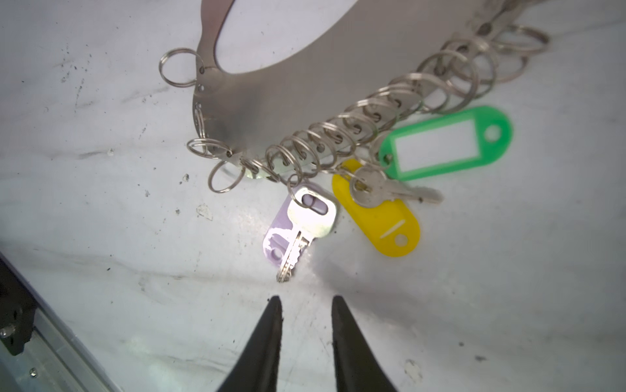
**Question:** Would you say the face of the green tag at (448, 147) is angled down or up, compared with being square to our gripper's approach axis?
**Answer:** Up

